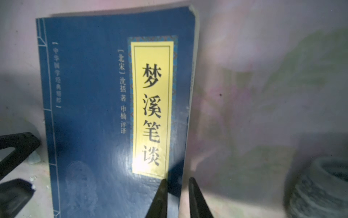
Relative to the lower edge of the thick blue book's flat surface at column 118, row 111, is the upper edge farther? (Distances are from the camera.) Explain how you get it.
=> Normal (right, down, forward): [-0.23, 0.15, -0.96]
Result: no
